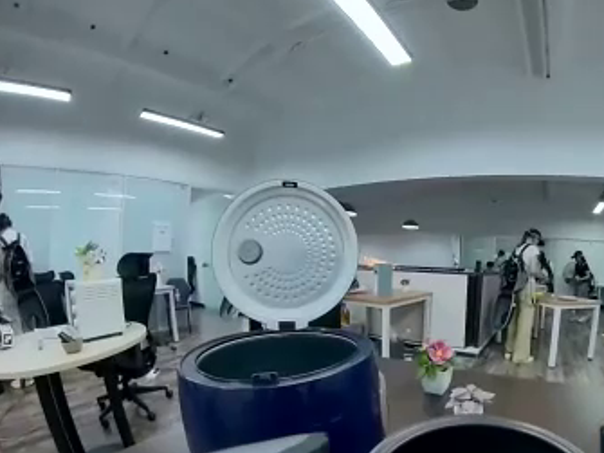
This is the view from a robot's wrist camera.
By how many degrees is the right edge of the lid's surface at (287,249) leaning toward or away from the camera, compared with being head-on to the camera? 5 deg toward
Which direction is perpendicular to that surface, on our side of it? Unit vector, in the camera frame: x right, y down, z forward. x=-0.04, y=-0.17, z=-0.98
